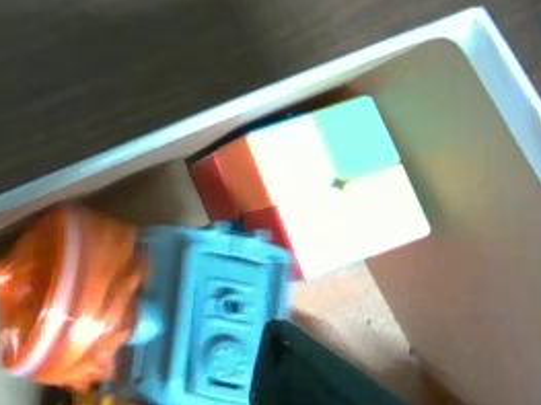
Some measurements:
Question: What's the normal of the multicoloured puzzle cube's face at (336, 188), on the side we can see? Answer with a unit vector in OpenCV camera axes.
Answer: x=0.44, y=-0.10, z=-0.89

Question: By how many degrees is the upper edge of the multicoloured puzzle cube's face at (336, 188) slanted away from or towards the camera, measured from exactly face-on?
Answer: Away from the camera by 8 degrees

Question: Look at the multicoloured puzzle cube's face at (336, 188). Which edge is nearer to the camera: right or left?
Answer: The left edge

